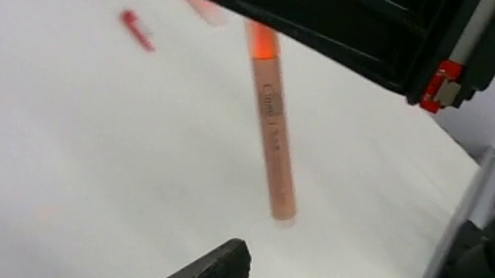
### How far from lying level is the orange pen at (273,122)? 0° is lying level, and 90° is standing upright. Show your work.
Ends: upper (259,19); lower (287,220)
Axis, lower to upper (right, down, forward): (-0.14, -0.93, -0.33)
Up: (0.43, -0.57, -0.70)
Result: 45°

